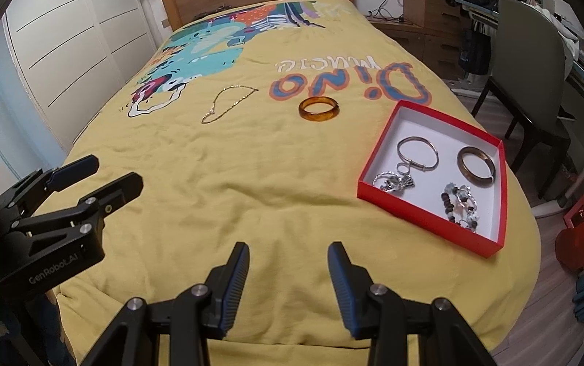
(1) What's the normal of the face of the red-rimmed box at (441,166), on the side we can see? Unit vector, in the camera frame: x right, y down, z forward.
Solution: x=-0.17, y=-0.61, z=-0.77
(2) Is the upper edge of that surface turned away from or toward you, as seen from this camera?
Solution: Away
